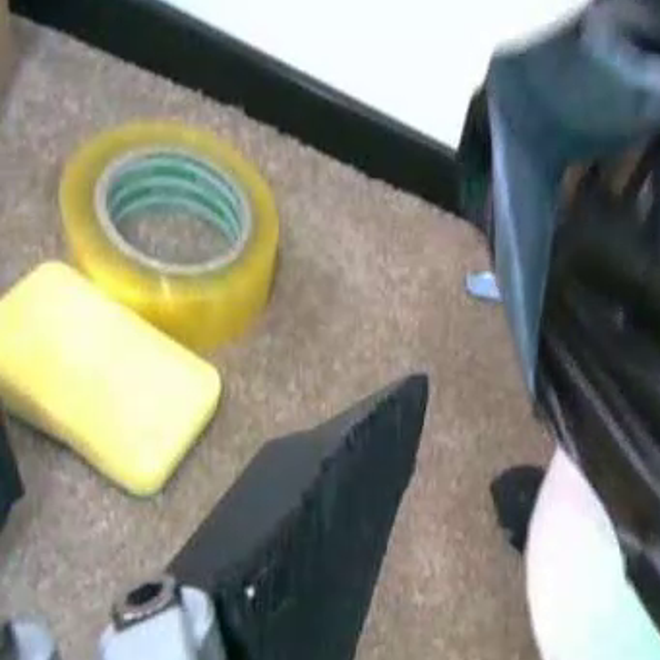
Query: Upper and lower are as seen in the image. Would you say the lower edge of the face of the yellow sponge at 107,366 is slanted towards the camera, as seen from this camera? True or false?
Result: true
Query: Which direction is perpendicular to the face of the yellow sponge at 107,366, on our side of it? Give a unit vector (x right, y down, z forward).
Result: [0.20, -0.50, -0.84]
